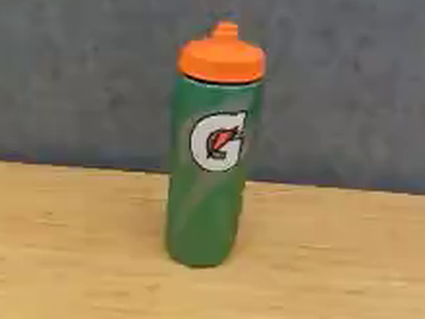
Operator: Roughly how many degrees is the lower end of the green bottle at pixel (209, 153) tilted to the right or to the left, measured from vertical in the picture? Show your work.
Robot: Ends: lower (195, 266); upper (226, 21)
Result: 7° to the left.
